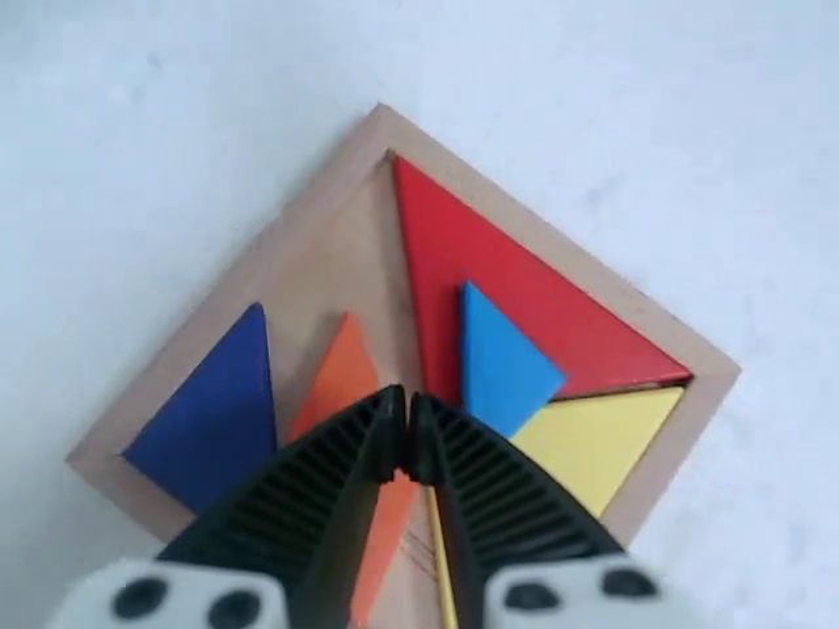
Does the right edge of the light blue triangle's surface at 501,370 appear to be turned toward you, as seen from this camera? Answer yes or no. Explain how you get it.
Normal (right, down, forward): x=0.14, y=-0.18, z=-0.97
Result: No.
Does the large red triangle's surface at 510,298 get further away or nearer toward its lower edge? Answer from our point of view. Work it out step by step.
Normal (right, down, forward): x=0.07, y=-0.16, z=-0.98
Result: Nearer.
